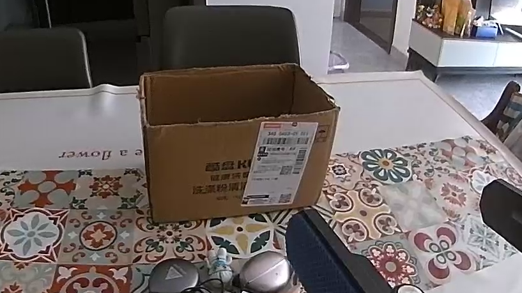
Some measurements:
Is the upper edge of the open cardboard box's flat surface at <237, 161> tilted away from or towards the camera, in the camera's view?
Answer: towards the camera
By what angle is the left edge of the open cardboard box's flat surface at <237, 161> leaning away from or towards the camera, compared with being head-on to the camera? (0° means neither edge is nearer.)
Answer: 16 deg towards the camera
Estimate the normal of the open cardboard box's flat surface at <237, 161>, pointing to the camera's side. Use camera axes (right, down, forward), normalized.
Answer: x=0.27, y=0.57, z=-0.78
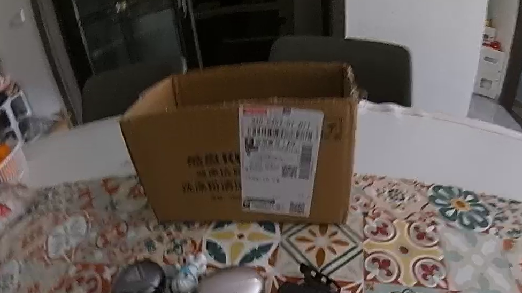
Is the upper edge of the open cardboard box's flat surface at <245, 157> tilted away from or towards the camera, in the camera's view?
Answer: towards the camera
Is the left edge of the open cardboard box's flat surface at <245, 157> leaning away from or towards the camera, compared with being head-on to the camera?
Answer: away from the camera
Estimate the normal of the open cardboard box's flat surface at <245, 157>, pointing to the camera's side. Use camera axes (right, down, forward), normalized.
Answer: x=-0.15, y=0.49, z=-0.86
